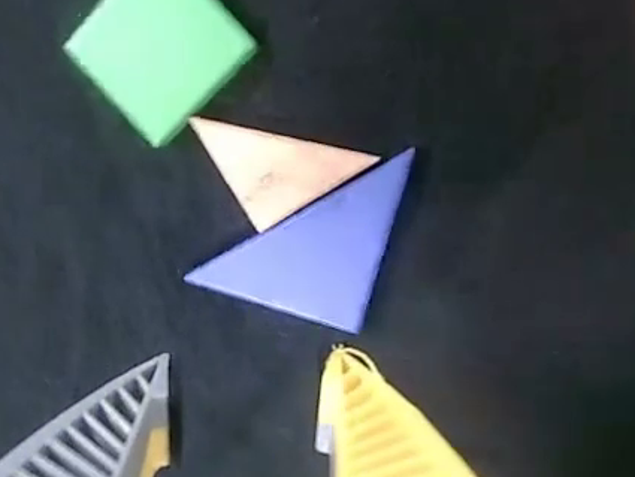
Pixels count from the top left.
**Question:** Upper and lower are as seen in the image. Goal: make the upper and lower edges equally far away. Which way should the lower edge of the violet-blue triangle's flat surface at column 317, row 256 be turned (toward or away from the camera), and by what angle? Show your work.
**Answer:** Normal (right, down, forward): x=-0.10, y=0.18, z=-0.98
Result: turn it toward the camera by 12°

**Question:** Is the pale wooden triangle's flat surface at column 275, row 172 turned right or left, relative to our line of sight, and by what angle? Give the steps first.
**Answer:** Normal (right, down, forward): x=-0.07, y=0.18, z=-0.98
Result: left by 8°

